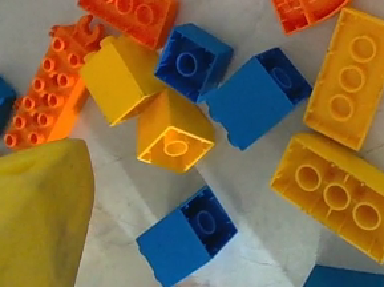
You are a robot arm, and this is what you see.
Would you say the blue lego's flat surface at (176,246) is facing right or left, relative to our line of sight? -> Left
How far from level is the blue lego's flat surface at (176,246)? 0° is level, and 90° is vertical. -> 1 degree
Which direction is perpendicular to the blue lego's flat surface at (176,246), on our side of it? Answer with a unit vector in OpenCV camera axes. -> x=-0.51, y=0.30, z=-0.81
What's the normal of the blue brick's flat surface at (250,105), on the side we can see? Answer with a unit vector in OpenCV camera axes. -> x=-0.51, y=0.31, z=-0.80
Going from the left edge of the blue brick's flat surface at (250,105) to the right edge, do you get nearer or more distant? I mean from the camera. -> Nearer
